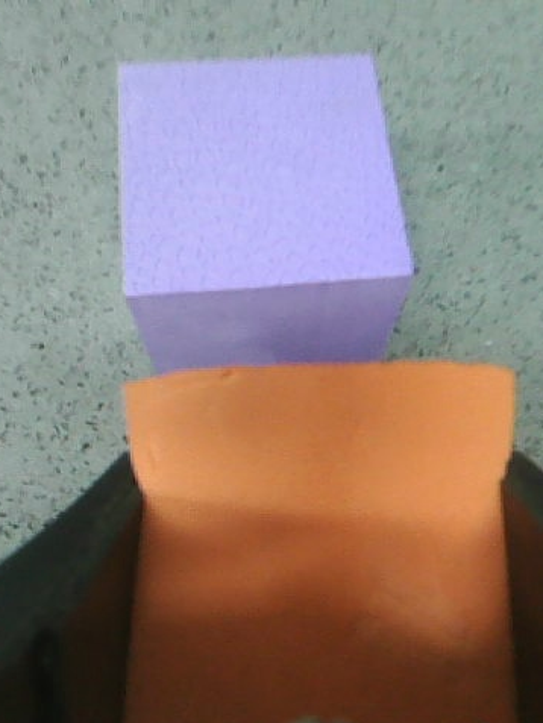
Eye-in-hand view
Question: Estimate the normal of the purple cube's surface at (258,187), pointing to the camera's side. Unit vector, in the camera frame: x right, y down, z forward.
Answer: [-0.01, -0.37, -0.93]

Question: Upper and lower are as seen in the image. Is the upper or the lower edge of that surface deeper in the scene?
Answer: Upper.

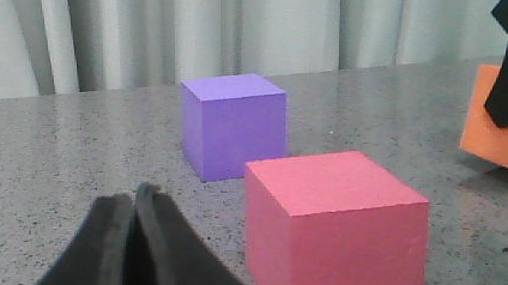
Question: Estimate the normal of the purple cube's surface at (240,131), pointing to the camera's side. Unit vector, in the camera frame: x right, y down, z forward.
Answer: [0.33, 0.34, -0.88]

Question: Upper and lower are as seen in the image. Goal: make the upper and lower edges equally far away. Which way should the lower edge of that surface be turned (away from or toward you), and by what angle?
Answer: Turn it toward me by 20 deg.

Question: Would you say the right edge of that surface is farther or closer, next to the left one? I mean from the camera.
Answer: Farther.

